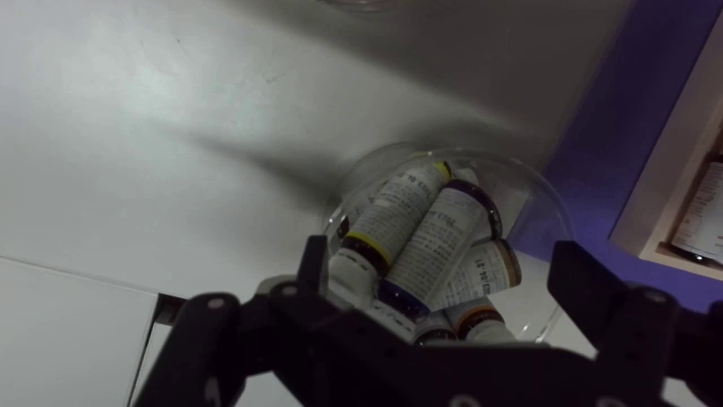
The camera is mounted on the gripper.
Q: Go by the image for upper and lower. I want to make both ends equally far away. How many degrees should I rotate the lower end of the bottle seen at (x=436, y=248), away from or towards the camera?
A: Turn it 16 degrees away from the camera.
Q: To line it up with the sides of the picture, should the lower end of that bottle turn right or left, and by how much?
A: Turn it 33 degrees right.
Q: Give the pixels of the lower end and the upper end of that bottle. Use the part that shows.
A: (x=395, y=310) and (x=476, y=186)
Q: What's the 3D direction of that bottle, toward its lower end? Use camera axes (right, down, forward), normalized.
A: (-0.57, 0.78, -0.25)
